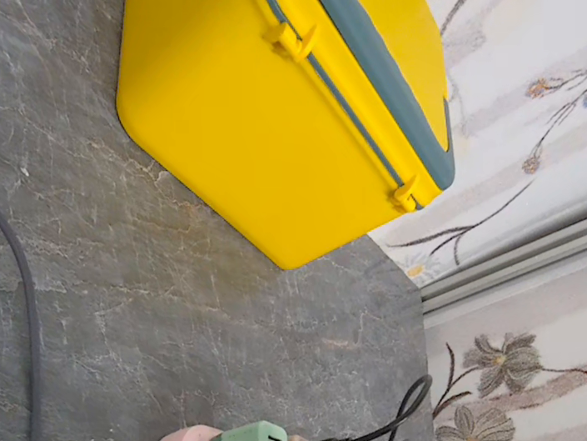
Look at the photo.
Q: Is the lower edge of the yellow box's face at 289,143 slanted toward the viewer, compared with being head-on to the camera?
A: no
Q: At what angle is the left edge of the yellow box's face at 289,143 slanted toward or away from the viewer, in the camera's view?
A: 0 degrees
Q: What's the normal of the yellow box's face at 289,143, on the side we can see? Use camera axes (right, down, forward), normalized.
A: [0.00, 0.79, -0.62]
